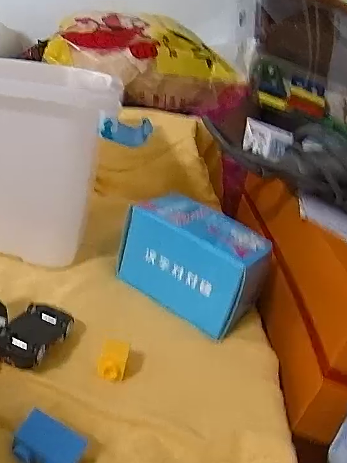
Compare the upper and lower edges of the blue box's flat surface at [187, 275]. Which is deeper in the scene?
lower

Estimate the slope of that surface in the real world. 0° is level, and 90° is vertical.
83°

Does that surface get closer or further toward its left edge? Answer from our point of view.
further

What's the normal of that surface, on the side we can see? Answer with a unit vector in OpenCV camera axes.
x=-0.42, y=0.11, z=-0.90

